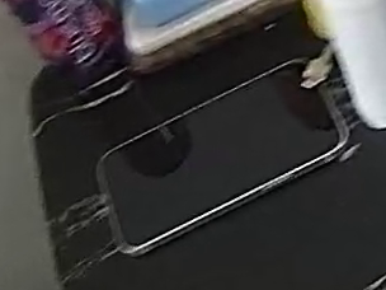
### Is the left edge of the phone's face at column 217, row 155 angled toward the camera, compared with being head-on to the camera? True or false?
false

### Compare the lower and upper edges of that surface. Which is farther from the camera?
the upper edge

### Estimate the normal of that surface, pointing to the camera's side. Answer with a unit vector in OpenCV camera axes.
[-0.36, -0.48, -0.80]

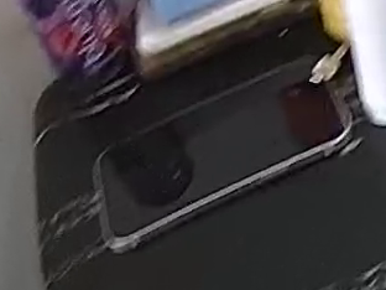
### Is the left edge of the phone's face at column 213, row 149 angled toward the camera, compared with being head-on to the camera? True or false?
false

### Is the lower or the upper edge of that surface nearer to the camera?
the lower edge

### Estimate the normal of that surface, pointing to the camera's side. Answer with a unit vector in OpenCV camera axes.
[-0.35, -0.63, -0.69]

